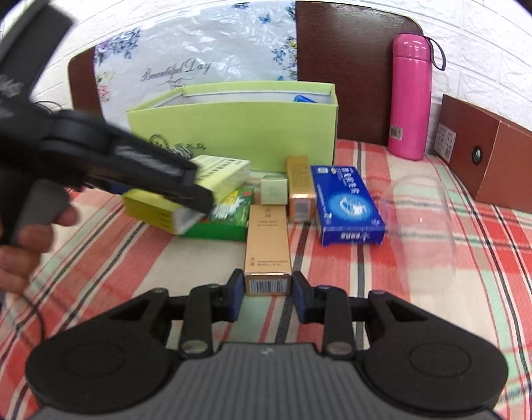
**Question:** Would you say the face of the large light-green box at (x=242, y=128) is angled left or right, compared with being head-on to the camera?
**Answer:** Left.

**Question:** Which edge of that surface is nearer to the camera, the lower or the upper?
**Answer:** Upper.

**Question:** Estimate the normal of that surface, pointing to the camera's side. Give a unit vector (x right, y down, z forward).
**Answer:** x=-0.22, y=0.61, z=-0.76

